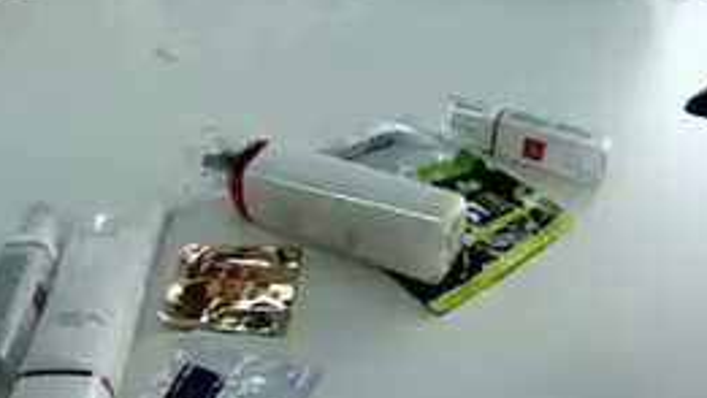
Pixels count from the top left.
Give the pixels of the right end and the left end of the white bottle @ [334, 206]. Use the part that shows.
[460, 248] and [207, 164]
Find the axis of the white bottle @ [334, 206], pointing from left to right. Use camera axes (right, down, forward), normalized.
x=0.90, y=0.29, z=-0.32
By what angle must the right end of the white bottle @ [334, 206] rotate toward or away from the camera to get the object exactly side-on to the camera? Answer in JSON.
{"turn": "away", "degrees": 22}
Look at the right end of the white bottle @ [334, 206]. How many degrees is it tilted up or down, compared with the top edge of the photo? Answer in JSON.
{"direction": "down", "degrees": 18}
